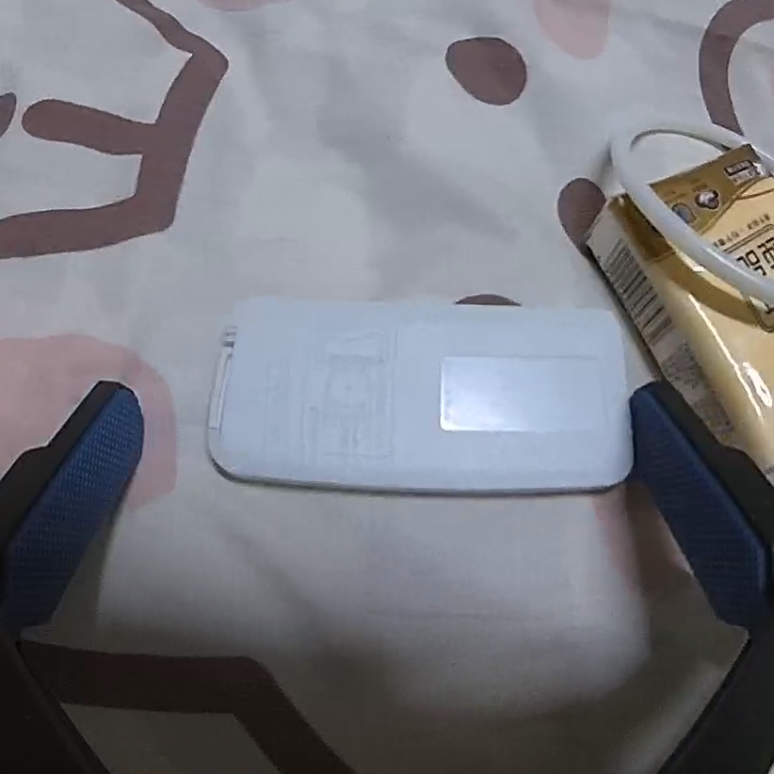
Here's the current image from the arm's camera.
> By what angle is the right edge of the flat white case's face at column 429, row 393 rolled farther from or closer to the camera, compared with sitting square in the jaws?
Farther from the camera by 1 degree.
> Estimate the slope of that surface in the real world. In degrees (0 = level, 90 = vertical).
4 degrees.
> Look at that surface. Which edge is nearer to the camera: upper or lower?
The lower edge.
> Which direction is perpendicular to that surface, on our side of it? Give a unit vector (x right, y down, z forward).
(0.04, -0.31, -0.95)
